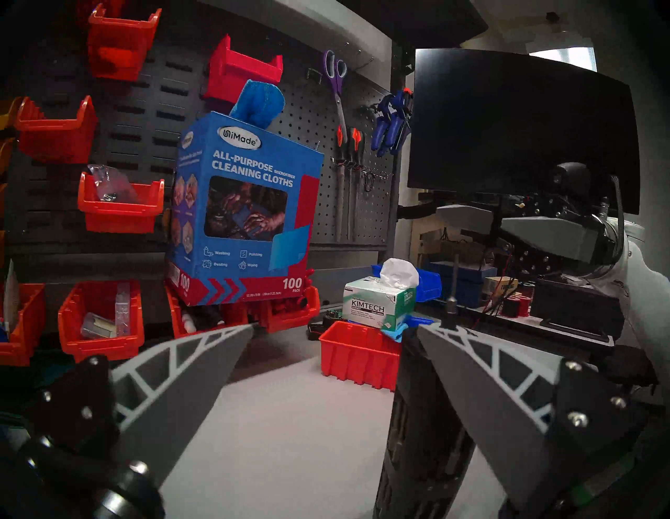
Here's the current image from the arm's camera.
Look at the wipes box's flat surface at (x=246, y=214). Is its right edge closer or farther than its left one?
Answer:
Farther
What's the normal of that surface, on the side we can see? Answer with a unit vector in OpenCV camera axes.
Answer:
(0.69, 0.21, -0.69)
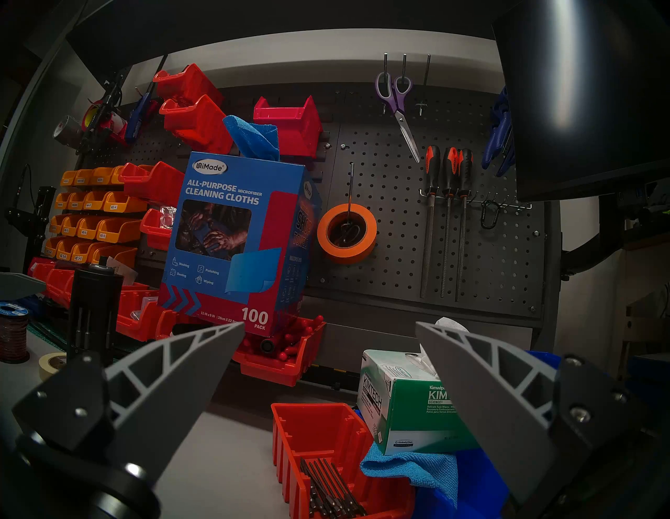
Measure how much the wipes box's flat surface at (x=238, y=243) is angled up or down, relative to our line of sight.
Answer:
7 degrees up
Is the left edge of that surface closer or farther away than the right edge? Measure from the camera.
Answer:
Farther away
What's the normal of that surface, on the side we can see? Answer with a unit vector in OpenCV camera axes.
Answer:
(-0.08, -0.05, -1.00)
